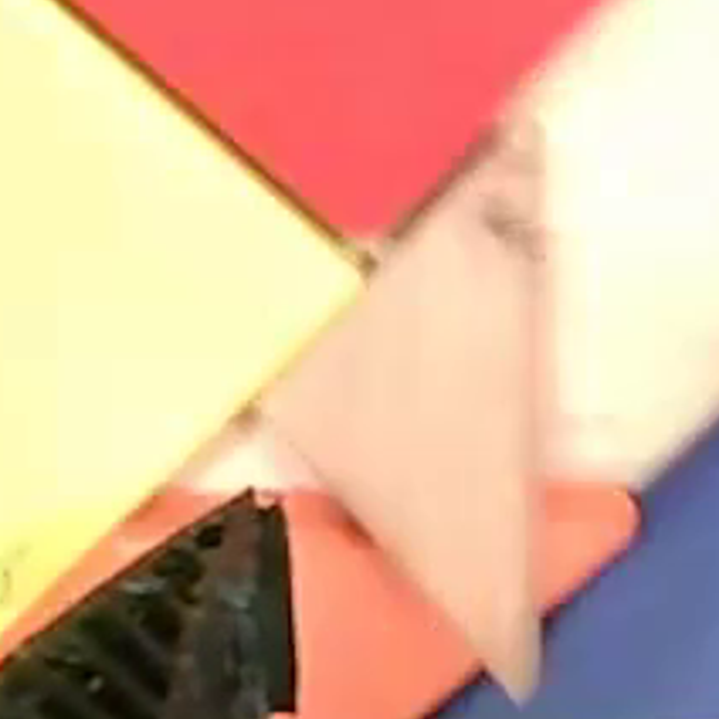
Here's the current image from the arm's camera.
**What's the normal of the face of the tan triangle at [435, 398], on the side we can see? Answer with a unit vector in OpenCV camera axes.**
x=-0.06, y=0.41, z=-0.91

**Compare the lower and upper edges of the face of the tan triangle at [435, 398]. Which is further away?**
Lower.

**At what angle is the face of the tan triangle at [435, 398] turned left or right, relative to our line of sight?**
1 degree left.

